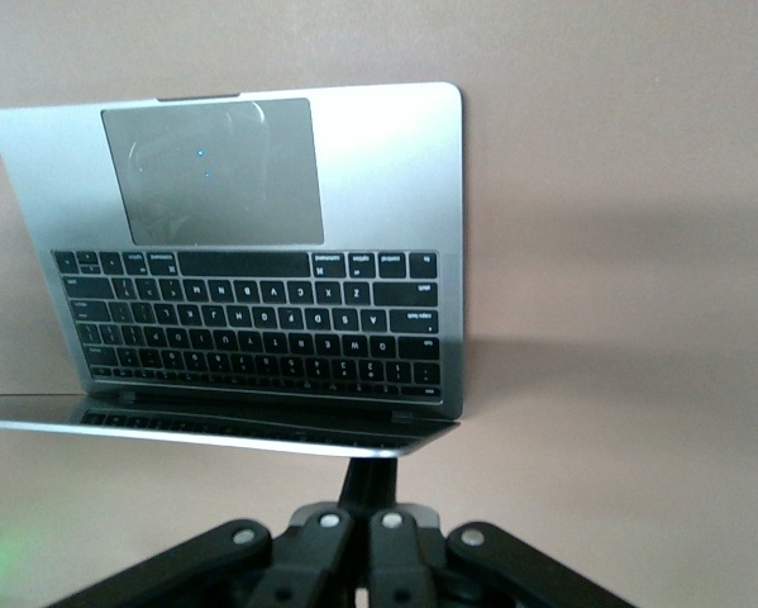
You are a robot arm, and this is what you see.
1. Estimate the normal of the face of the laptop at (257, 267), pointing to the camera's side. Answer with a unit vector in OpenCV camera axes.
(-0.24, 0.37, -0.90)
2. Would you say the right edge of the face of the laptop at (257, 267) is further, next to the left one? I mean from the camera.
no
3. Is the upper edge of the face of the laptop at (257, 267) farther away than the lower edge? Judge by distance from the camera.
no
